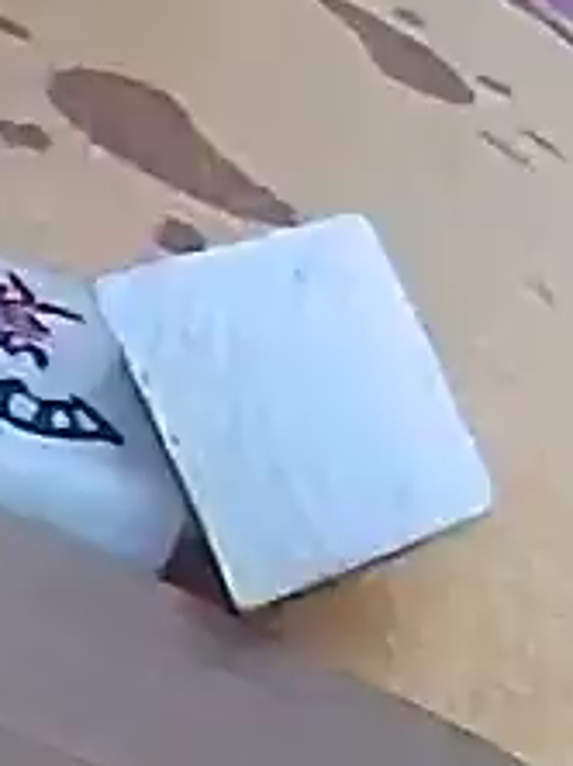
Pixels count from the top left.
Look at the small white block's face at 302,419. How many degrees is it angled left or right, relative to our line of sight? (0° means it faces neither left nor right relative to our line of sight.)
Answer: Right by 45°
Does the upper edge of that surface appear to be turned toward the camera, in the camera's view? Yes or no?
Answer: No
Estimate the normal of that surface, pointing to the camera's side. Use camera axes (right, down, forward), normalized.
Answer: [0.66, -0.35, -0.67]
